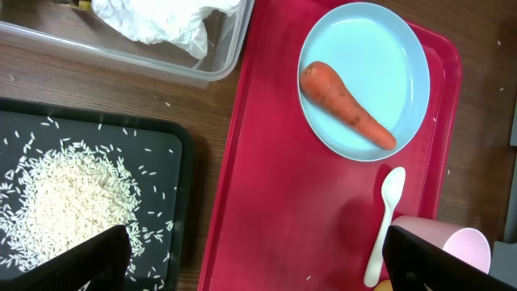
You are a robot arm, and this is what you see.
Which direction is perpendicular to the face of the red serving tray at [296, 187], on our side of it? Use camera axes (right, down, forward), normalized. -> (0.27, 0.02, -0.96)
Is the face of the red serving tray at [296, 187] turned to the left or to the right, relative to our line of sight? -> right
